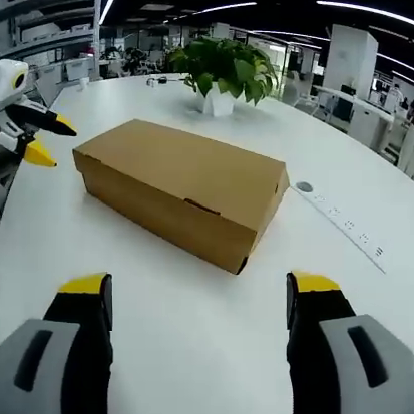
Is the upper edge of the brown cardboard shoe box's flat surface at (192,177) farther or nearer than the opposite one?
farther
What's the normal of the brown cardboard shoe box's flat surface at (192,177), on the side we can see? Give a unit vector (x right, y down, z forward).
[0.08, -0.73, -0.68]
